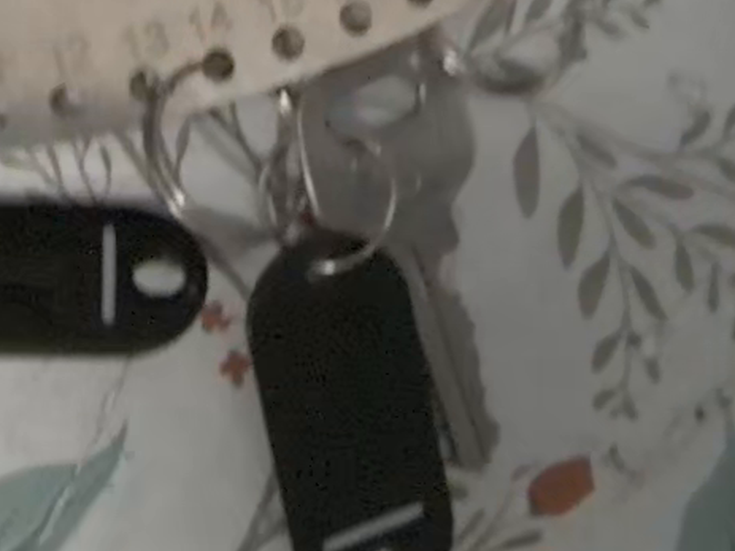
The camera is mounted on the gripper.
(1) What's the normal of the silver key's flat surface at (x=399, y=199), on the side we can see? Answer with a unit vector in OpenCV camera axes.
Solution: [0.24, 0.10, -0.97]
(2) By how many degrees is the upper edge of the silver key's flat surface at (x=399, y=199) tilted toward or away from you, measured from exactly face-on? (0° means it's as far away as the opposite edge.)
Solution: Toward me by 2 degrees.
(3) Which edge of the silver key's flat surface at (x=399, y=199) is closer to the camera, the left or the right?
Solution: The left edge.
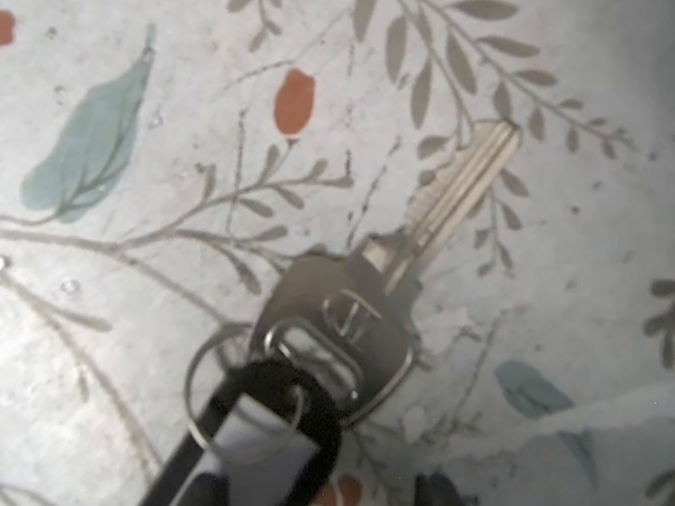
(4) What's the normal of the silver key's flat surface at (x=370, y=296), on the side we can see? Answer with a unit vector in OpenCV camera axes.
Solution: [0.04, 0.18, -0.98]
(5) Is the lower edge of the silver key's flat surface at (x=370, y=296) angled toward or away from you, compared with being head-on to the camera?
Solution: Away from me.
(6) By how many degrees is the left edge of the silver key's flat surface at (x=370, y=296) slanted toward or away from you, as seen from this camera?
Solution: Toward me by 6 degrees.
